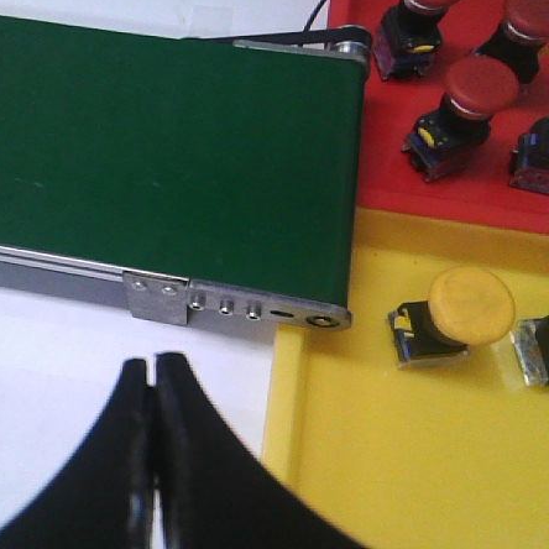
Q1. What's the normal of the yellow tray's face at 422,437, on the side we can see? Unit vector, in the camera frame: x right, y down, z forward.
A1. [0.13, -0.36, -0.92]

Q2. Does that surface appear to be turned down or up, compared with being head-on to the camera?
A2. Up

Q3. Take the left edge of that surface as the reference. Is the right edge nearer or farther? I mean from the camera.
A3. Farther

